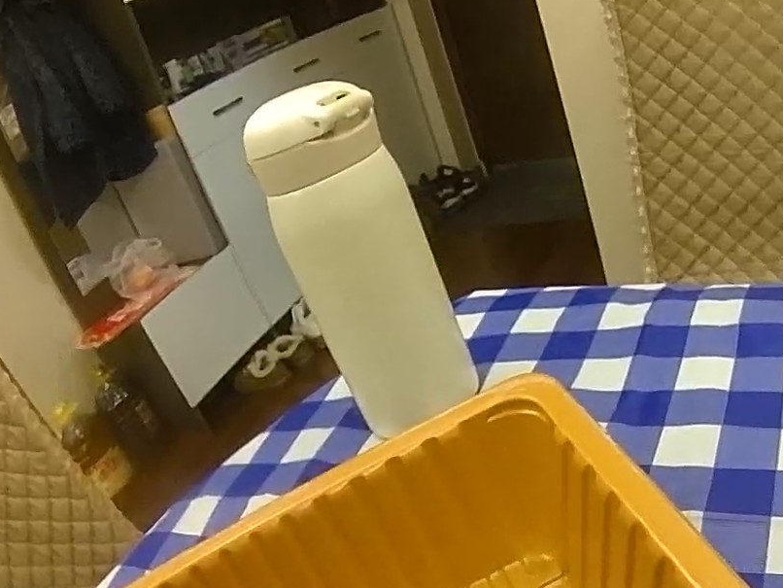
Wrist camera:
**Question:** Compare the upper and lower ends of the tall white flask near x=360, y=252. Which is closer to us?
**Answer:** upper

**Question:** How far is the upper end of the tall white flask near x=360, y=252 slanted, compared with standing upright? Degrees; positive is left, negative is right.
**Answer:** 0

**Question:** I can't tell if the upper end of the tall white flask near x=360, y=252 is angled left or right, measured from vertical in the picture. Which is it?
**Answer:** left

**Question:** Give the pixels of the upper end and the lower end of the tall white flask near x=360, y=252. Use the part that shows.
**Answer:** x=294, y=87 and x=431, y=418

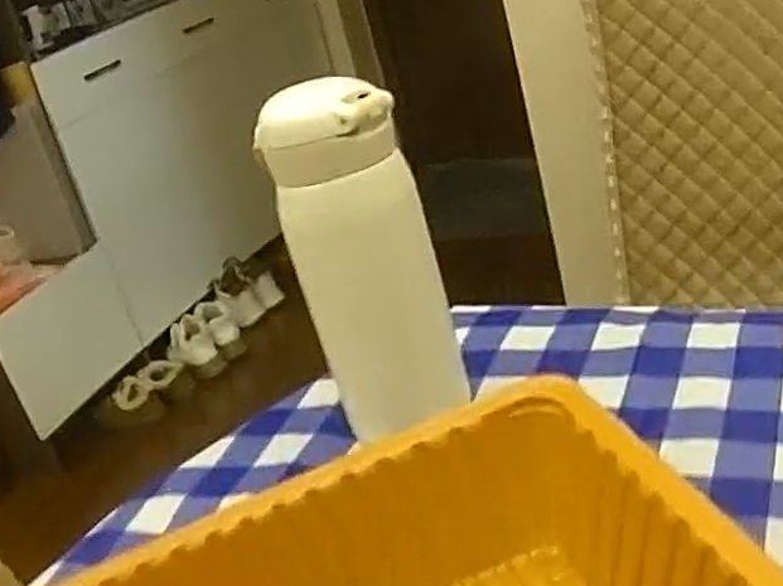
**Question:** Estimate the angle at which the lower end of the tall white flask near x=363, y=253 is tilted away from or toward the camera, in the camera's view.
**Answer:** away by 22°

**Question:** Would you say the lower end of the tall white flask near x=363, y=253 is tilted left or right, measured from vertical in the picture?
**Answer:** right

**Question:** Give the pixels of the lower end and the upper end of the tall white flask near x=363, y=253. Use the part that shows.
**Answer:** x=409, y=429 and x=319, y=78

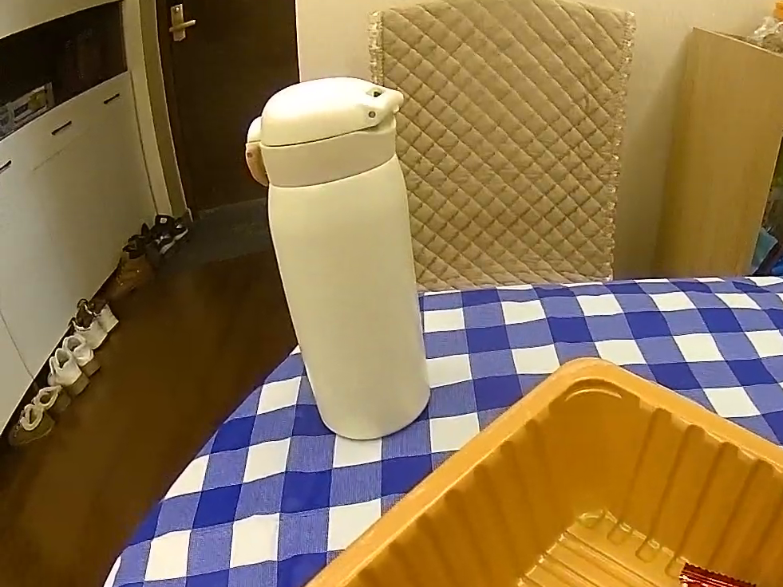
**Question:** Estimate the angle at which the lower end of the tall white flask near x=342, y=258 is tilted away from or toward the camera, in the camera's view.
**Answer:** away by 27°

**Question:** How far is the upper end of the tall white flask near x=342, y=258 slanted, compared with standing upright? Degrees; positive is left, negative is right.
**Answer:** 0

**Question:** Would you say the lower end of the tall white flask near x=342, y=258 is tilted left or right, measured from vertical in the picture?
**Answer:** right

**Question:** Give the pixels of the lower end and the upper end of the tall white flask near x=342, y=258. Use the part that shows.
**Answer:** x=381, y=439 and x=321, y=78

